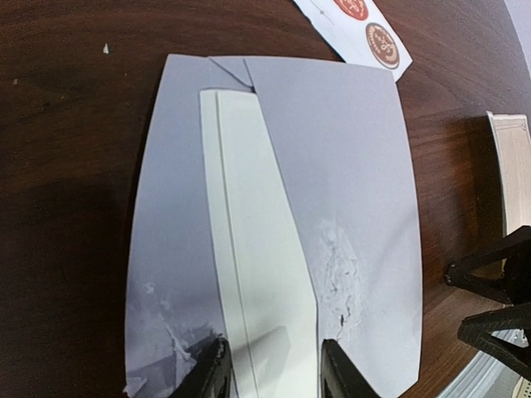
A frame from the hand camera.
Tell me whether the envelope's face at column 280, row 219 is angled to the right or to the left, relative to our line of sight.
right
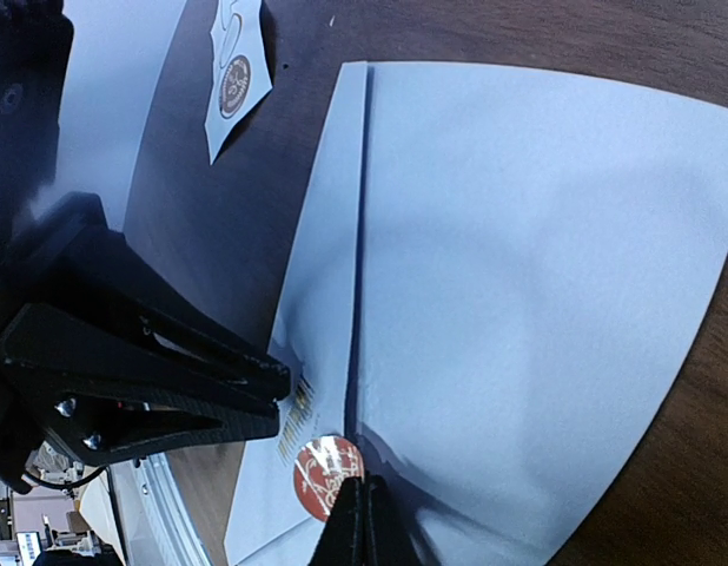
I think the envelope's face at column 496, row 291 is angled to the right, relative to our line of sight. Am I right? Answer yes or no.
no
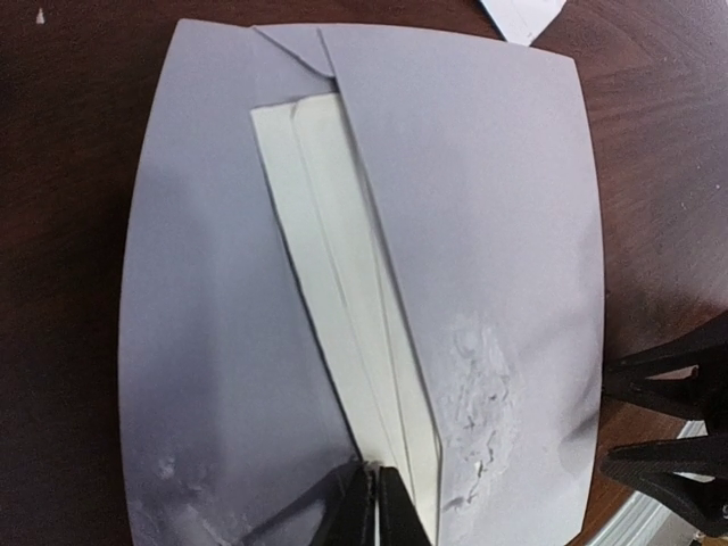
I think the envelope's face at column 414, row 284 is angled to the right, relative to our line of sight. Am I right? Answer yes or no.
yes
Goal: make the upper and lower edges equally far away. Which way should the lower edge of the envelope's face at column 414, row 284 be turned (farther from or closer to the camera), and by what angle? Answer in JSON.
{"turn": "closer", "degrees": 8}
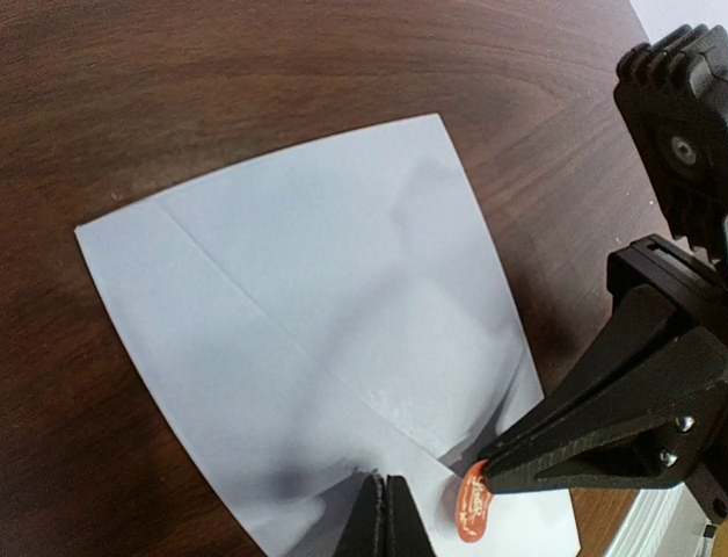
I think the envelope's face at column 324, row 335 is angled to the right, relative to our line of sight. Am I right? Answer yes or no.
yes
